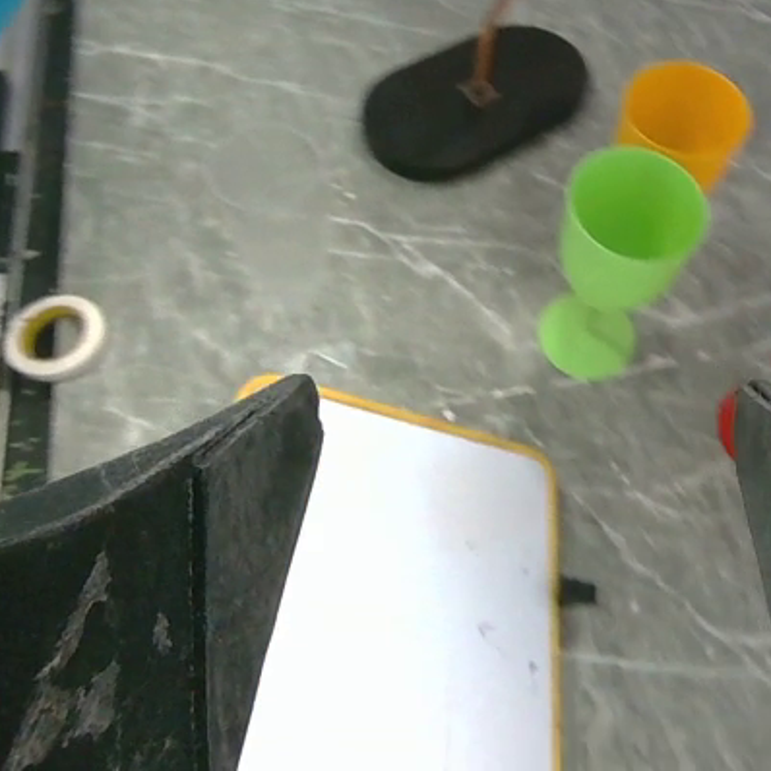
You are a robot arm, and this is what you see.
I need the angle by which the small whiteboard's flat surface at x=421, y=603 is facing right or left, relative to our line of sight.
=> right by 33°
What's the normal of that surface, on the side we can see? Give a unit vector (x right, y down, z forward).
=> x=0.51, y=-0.31, z=-0.80
